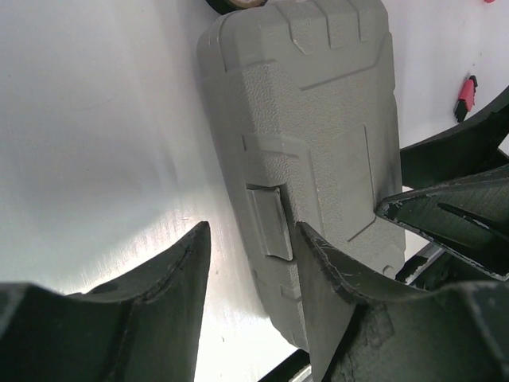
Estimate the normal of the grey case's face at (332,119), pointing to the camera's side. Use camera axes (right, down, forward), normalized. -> [0.60, 0.15, -0.78]
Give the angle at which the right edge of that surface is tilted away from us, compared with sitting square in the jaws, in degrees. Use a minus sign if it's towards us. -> 37
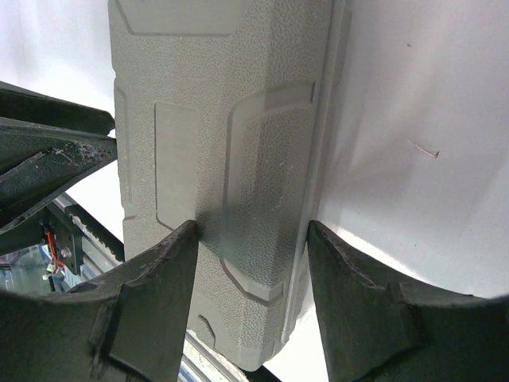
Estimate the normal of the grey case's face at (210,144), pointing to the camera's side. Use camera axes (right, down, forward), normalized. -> [-0.62, 0.23, -0.75]
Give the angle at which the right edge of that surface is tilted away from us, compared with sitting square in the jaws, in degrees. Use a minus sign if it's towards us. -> -39
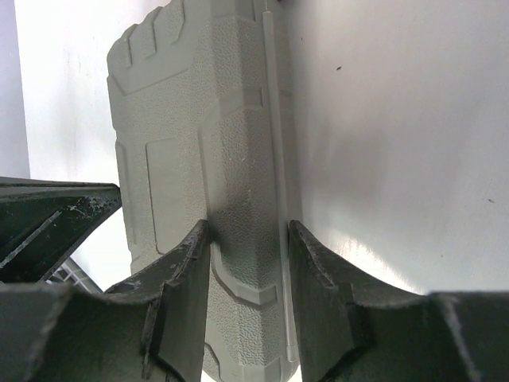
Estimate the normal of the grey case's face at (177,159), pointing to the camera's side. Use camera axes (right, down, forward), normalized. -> [-0.68, 0.10, -0.73]
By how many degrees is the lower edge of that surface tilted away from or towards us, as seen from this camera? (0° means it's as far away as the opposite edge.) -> 4 degrees away
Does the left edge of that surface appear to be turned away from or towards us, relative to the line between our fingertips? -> Away
